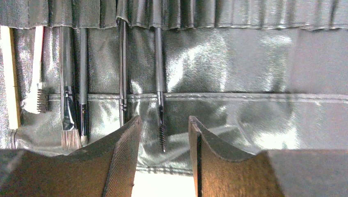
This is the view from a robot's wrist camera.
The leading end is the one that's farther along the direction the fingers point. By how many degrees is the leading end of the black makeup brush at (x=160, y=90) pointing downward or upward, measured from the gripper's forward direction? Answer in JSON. {"direction": "up", "degrees": 46}
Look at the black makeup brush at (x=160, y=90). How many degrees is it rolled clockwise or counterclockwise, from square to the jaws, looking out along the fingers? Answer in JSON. {"direction": "CCW", "degrees": 3}
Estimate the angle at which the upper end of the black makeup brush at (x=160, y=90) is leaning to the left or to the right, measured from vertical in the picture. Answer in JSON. {"direction": "left", "degrees": 2}
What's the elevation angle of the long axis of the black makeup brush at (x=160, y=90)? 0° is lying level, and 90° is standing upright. 1°
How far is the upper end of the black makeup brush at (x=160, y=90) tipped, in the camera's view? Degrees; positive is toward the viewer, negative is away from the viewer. 4
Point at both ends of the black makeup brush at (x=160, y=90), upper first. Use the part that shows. (x=157, y=27) and (x=163, y=152)
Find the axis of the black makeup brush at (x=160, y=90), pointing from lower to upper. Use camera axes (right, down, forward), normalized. x=-0.04, y=-0.99, z=-0.11
